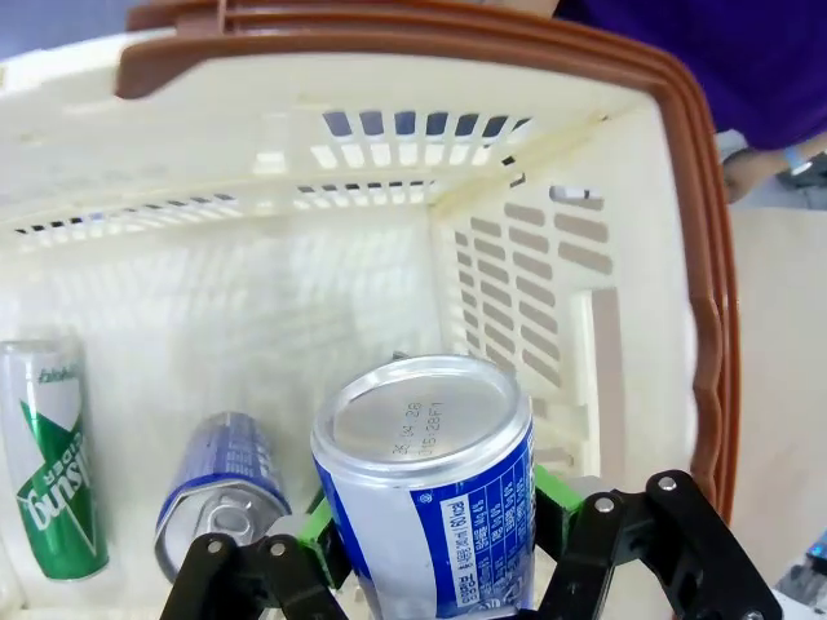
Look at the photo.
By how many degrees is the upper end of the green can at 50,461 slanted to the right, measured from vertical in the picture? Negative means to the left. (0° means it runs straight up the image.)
-7

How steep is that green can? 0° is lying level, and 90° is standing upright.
4°.

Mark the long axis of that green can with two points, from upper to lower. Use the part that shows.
43,340 and 73,580

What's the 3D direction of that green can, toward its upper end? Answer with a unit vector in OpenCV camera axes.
(-0.01, -1.00, 0.08)

